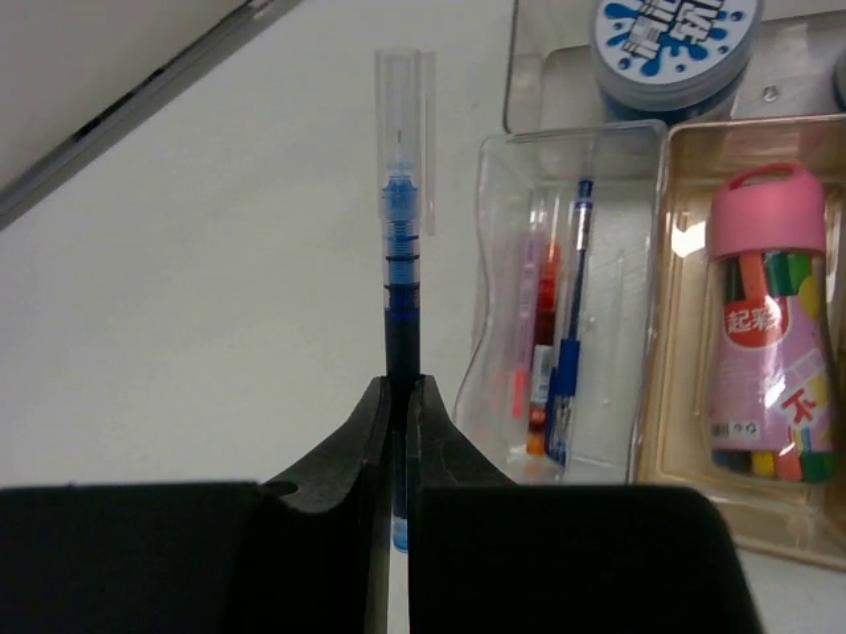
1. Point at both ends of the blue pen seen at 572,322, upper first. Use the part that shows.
589,180 and 555,463
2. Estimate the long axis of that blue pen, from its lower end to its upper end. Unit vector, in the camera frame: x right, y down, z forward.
x=0.13, y=-0.99, z=0.05
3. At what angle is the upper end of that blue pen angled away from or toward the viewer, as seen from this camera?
away from the viewer by 5 degrees
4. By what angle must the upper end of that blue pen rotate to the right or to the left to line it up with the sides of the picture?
turn it to the left by 7 degrees
